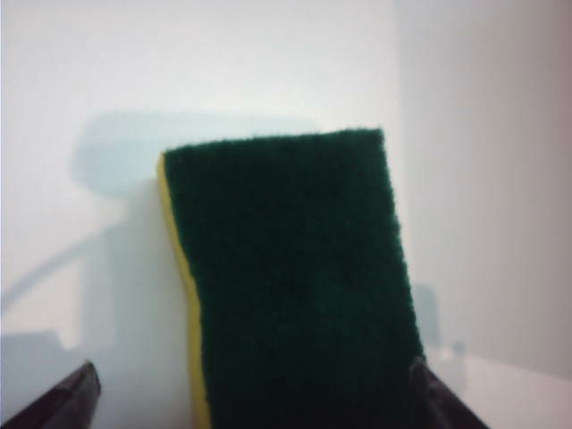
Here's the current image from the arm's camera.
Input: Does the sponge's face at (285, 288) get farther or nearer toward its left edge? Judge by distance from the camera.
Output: nearer
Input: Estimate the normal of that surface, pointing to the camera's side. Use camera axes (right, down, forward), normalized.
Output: x=0.34, y=-0.08, z=-0.94
